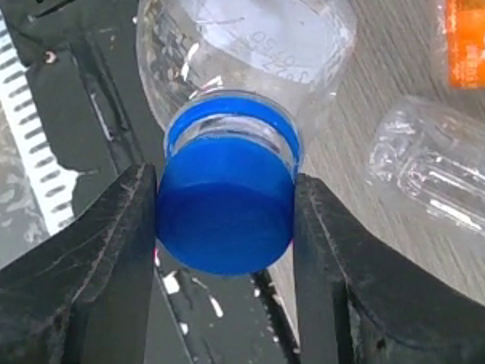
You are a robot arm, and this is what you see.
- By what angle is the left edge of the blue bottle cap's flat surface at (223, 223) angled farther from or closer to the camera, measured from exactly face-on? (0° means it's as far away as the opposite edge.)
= Farther by 4 degrees
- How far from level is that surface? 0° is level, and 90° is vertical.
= 31 degrees
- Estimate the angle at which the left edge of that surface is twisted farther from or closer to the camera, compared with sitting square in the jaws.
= Farther by 2 degrees
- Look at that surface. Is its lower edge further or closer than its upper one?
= Further
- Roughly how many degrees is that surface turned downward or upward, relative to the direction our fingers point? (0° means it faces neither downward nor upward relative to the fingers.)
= Up by 24 degrees
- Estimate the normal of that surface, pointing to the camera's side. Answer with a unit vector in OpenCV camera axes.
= (-0.04, 0.54, -0.84)
